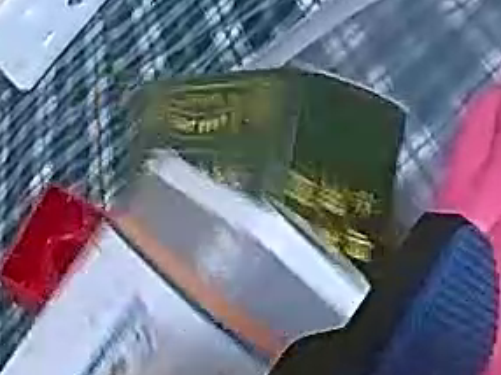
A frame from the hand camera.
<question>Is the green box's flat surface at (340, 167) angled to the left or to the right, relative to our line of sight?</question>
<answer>to the right</answer>
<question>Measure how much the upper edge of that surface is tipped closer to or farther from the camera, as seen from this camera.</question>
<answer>closer to the camera by 1 deg</answer>
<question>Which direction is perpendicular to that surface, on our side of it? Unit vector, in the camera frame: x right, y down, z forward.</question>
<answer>(0.45, 0.03, -0.89)</answer>
